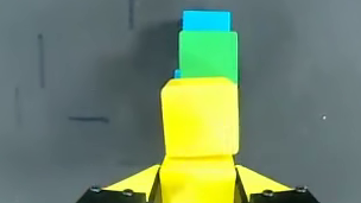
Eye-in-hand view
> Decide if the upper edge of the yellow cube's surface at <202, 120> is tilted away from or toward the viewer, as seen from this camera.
Toward
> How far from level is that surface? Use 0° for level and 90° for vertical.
1°
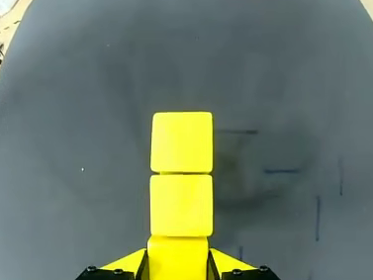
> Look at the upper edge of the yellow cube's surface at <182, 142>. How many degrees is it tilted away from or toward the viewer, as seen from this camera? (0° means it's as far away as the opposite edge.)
Away by 13°
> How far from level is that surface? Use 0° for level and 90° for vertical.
5°
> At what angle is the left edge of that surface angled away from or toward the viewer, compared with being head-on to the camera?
0°
